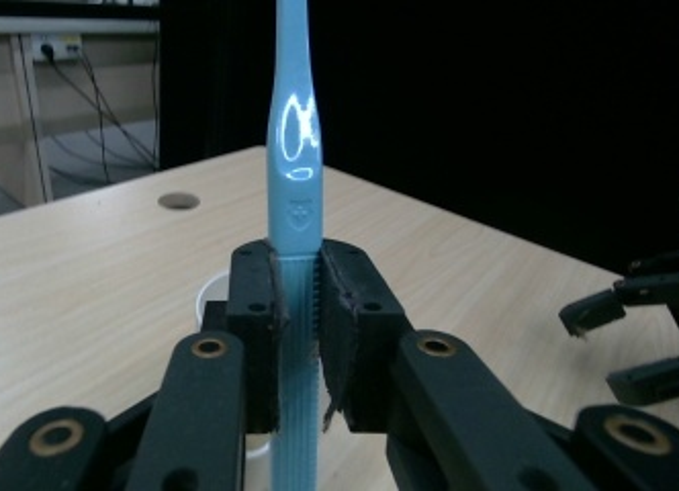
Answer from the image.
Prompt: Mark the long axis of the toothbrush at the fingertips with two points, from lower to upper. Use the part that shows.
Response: x=300, y=490 and x=294, y=0

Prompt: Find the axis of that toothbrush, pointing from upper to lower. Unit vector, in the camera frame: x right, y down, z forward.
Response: x=0.00, y=0.99, z=0.12

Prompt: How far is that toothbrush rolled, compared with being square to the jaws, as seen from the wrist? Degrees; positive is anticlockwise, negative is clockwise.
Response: 1

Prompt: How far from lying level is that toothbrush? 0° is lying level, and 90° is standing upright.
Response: 64°

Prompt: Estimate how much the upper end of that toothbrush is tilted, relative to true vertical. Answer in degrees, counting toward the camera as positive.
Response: -24

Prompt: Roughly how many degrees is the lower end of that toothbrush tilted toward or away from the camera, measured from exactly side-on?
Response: away by 9°

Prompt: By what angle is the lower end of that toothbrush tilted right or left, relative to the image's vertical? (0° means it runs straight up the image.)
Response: right by 1°

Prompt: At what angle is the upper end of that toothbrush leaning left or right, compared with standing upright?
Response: left by 12°

